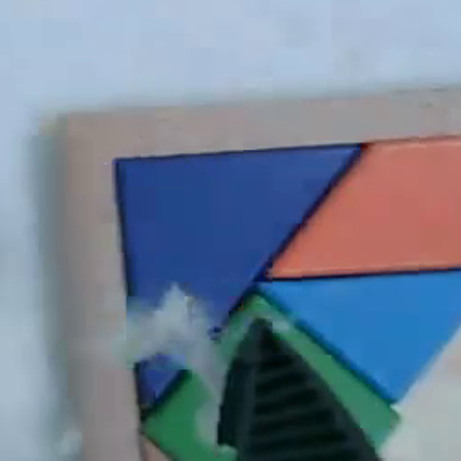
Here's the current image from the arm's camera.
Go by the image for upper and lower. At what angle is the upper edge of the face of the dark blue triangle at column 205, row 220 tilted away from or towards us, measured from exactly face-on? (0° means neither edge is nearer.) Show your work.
Normal (right, down, forward): (0.26, -0.06, -0.96)
Result: Away by 4 deg
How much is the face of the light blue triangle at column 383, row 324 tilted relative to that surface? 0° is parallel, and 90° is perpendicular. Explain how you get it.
Normal (right, down, forward): (0.28, -0.07, -0.96)
Other normal: (0.26, -0.06, -0.96)
Result: 1 deg
